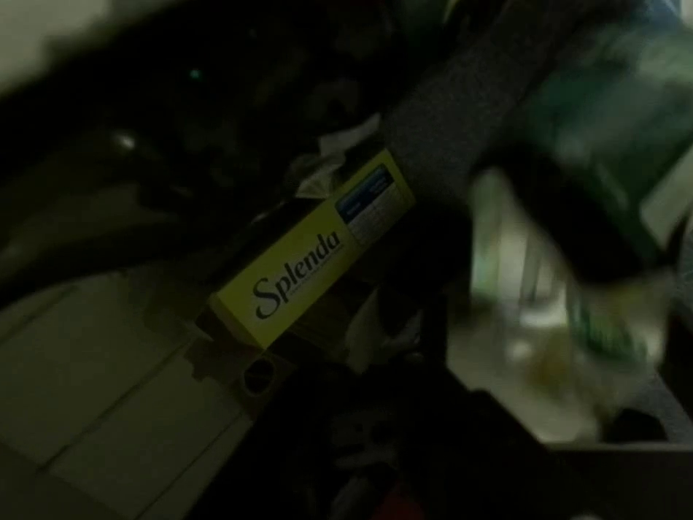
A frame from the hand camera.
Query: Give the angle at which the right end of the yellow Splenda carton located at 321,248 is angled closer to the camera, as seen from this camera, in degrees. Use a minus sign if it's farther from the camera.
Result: -18
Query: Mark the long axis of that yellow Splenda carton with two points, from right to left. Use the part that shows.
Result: 404,170 and 231,332
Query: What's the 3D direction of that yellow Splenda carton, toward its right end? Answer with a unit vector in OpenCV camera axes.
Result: x=0.67, y=-0.67, z=0.32
